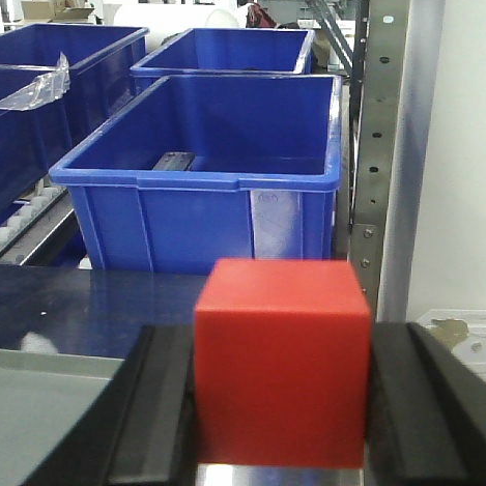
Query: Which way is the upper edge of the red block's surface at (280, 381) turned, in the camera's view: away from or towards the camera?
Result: towards
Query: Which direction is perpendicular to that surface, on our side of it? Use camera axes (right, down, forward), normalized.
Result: [0.00, 0.42, -0.91]
